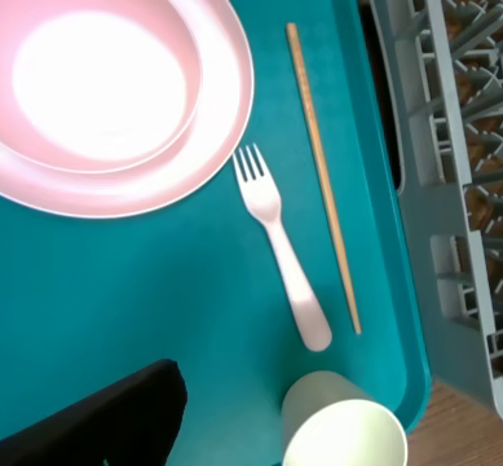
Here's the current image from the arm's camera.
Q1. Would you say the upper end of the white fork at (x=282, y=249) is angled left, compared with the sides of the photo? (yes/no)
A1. yes

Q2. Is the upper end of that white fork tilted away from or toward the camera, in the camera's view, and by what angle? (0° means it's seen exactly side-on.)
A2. 5° toward the camera

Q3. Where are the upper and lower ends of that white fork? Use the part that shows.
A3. (x=242, y=146) and (x=322, y=350)

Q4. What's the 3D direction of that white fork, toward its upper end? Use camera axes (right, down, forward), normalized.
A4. [-0.36, -0.93, -0.03]

